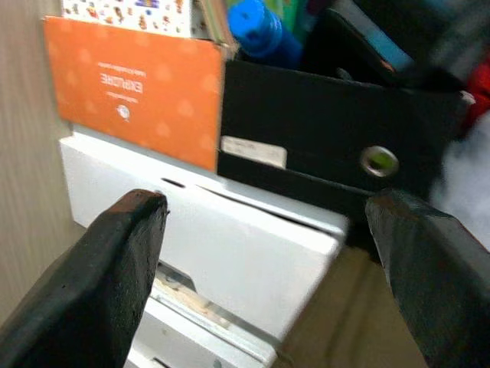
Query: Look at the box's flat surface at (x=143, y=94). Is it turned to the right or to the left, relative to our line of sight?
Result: to the left
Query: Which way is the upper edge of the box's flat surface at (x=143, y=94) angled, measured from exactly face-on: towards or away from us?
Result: towards us
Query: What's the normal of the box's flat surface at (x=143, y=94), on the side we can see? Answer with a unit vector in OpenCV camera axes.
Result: x=-0.46, y=0.34, z=-0.82
